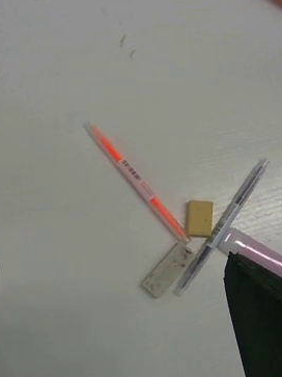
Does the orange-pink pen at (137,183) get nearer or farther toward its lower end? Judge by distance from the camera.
Nearer

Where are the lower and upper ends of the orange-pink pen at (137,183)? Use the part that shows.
(187,242) and (87,123)

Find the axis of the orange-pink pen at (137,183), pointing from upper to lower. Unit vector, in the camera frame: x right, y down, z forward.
(0.64, 0.75, -0.16)

